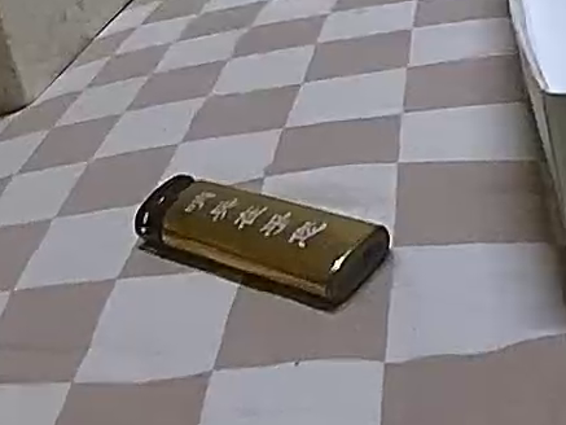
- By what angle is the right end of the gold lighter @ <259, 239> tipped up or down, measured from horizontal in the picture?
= Down by 17 degrees.
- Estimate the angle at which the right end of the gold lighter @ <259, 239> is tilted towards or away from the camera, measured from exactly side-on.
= Towards by 45 degrees.
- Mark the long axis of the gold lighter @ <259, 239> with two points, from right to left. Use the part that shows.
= <380, 276> and <139, 204>
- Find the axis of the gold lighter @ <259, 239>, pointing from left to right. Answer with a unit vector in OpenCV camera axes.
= (0.71, 0.20, -0.67)
